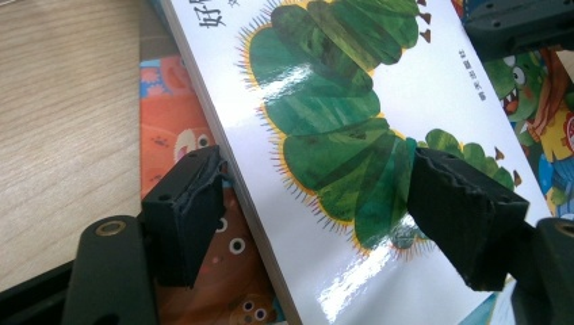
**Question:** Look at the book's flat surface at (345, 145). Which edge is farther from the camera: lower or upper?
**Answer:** upper

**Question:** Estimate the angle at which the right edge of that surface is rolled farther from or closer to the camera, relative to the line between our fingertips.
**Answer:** farther by 20°

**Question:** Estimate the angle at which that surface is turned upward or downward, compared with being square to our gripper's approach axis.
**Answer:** up by 30°

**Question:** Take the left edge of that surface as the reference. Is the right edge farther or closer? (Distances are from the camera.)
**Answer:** farther

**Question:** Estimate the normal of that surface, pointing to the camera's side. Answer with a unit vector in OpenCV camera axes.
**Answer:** x=0.33, y=-0.19, z=-0.92

